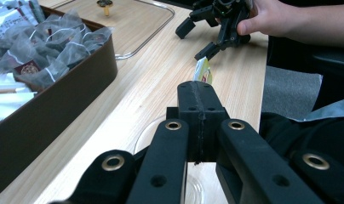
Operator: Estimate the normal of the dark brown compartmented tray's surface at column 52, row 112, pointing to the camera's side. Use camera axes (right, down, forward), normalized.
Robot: [0.91, 0.35, -0.22]
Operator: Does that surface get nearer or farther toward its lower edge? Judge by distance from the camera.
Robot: Farther.
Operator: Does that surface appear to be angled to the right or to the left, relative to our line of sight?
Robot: Right.
